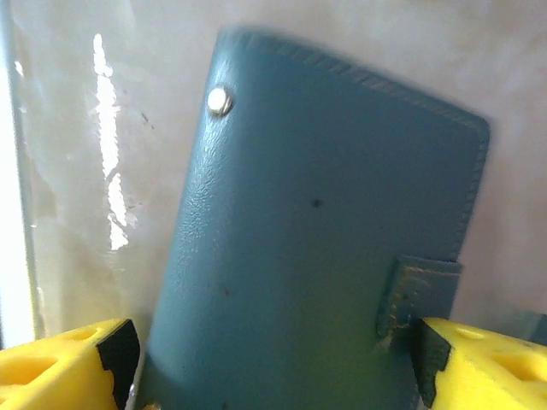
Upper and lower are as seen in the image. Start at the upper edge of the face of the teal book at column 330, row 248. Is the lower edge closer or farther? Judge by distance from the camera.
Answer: farther
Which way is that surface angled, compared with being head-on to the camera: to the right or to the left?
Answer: right
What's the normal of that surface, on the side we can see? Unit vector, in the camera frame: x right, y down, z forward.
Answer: [0.32, 0.12, -0.94]
